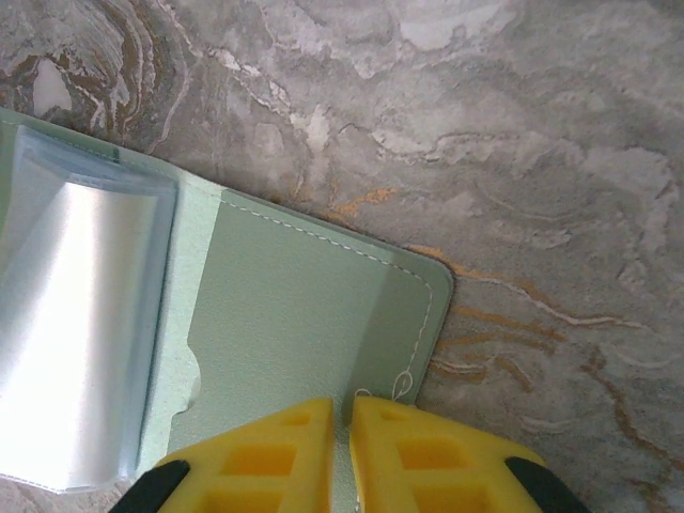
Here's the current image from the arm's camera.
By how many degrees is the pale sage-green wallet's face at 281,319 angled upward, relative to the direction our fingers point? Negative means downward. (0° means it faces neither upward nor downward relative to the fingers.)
21

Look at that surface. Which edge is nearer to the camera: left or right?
right

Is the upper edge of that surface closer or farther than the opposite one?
closer

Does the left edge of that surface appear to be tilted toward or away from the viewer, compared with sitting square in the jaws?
away

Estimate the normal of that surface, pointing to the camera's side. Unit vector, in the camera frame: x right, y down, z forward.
(-0.39, 0.08, -0.92)

